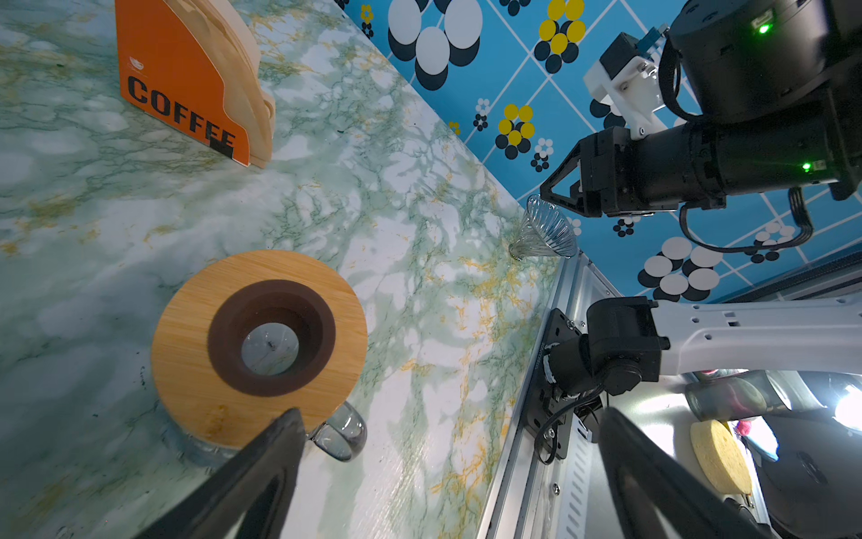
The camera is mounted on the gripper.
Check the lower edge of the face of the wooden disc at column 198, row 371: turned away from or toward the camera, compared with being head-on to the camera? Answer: toward
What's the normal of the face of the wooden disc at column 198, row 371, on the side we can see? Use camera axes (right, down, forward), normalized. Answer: (0.50, -0.46, -0.73)
